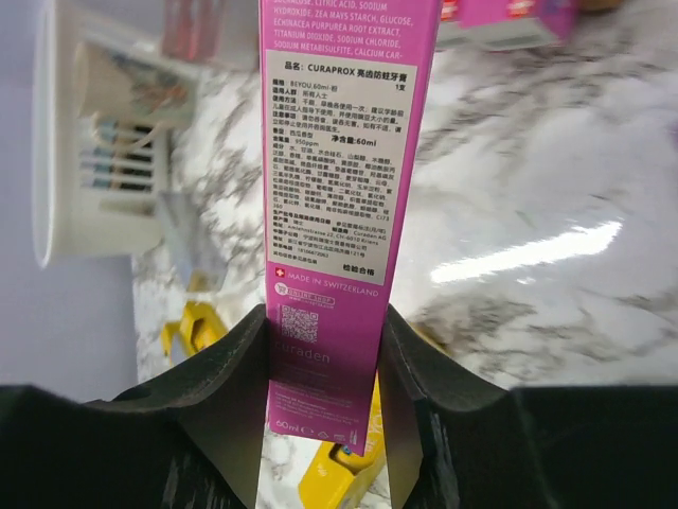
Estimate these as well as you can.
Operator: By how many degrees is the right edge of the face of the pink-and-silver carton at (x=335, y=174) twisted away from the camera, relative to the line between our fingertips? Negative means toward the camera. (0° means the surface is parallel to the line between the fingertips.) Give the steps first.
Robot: Normal (right, down, forward): x=-0.23, y=0.45, z=-0.86
Line between the fingertips: x=1.00, y=-0.01, z=-0.01
Result: -13
